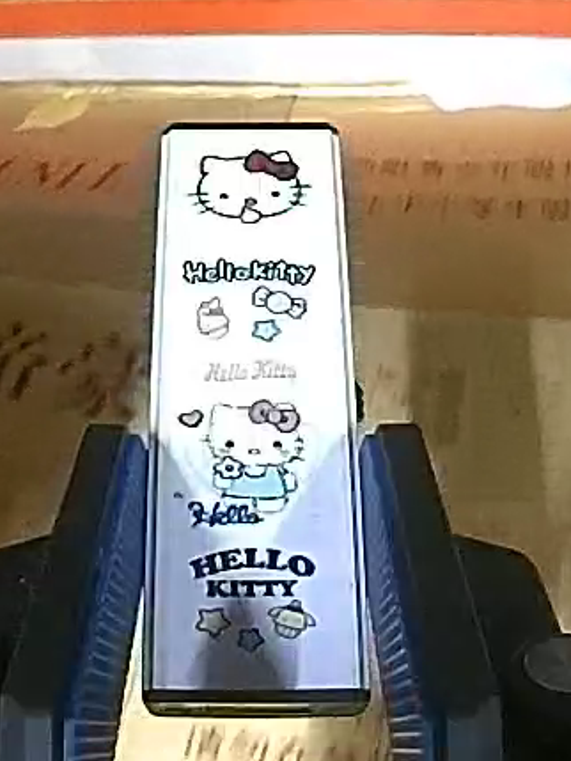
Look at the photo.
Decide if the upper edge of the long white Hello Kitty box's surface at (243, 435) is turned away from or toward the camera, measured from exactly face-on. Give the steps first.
Normal (right, down, forward): [-0.07, -0.39, -0.92]
Result: Away from the camera
